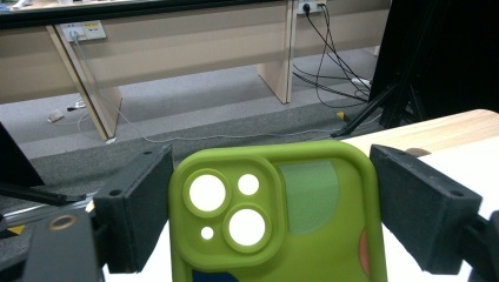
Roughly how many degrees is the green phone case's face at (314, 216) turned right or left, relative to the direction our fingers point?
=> Right by 3°.
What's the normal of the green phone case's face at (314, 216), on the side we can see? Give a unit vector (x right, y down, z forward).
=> [0.05, -0.04, -1.00]
